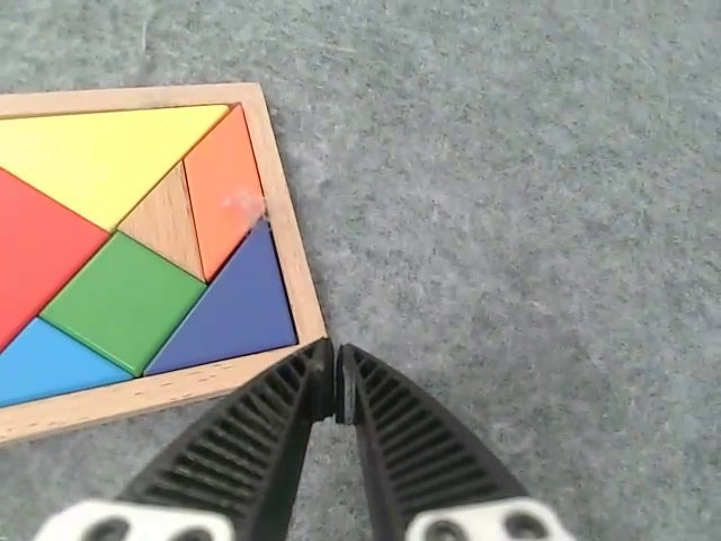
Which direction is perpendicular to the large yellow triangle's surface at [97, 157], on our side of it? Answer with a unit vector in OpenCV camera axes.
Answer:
[0.22, -0.44, -0.87]
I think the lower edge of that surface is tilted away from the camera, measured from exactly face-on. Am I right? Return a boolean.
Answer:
False
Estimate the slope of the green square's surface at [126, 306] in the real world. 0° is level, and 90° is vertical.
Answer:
0 degrees
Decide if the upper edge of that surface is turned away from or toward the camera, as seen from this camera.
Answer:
Away
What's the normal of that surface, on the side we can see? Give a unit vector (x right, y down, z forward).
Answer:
[0.24, -0.42, -0.87]
